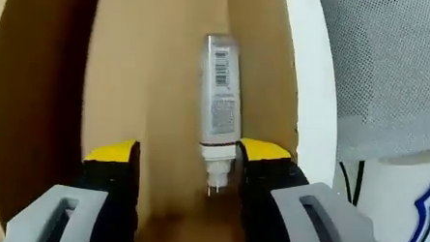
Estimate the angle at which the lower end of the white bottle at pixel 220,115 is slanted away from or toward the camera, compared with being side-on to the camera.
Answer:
Away from the camera by 3 deg.
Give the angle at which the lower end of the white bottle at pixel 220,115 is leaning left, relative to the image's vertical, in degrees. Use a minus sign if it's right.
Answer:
2
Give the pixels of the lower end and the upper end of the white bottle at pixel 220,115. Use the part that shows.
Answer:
216,194 and 221,35
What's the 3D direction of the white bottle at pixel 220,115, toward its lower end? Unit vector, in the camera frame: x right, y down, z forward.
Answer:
x=-0.03, y=1.00, z=0.07
